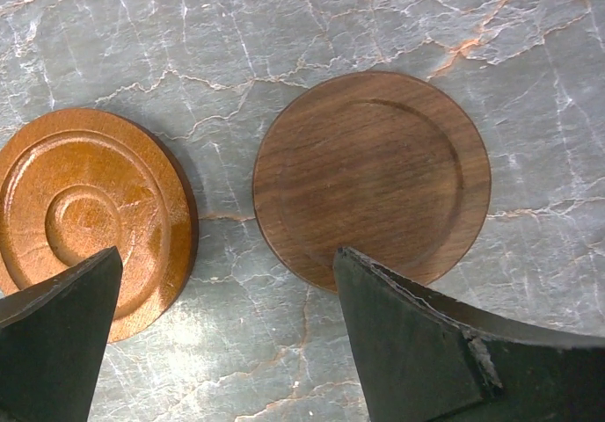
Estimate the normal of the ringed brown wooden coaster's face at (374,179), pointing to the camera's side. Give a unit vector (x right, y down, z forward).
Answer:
[-0.04, 0.08, -1.00]
